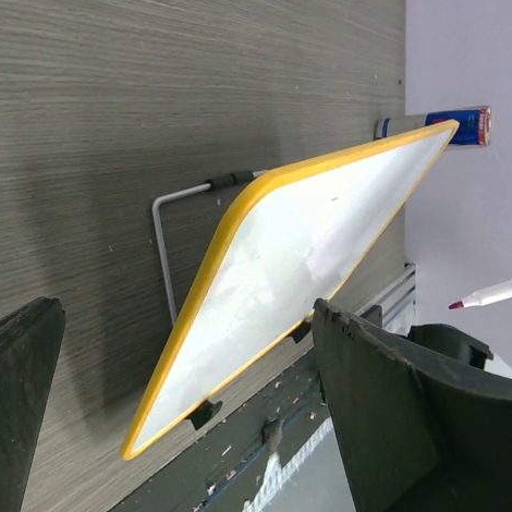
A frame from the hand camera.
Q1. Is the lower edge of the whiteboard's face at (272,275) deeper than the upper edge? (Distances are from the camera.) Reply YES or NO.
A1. YES

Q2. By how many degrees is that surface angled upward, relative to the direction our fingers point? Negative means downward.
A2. -6

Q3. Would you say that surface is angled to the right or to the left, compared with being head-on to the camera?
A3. To the right.

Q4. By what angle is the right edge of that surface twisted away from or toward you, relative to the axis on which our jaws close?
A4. 42 degrees away from me.

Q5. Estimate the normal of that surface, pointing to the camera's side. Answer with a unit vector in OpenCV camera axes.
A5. (0.73, 0.62, -0.29)

